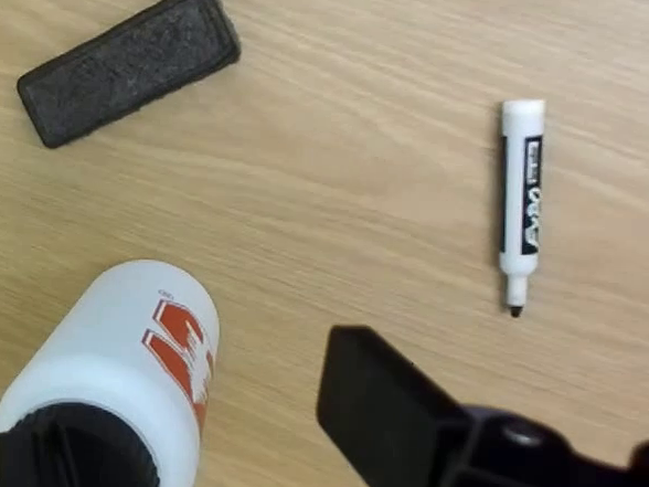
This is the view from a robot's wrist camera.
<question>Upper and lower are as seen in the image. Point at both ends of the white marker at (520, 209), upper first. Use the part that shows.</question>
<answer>(525, 99) and (515, 316)</answer>
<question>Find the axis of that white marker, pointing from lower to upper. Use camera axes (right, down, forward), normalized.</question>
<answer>x=-0.02, y=-0.97, z=-0.23</answer>
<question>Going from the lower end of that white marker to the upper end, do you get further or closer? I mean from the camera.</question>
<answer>Closer</answer>
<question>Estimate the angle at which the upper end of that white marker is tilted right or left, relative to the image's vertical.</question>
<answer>2 degrees right</answer>
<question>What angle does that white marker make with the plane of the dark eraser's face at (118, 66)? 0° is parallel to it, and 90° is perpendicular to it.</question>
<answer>4 degrees</answer>
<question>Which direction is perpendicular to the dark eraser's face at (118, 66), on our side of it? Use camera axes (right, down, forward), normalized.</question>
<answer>x=0.09, y=0.16, z=-0.98</answer>
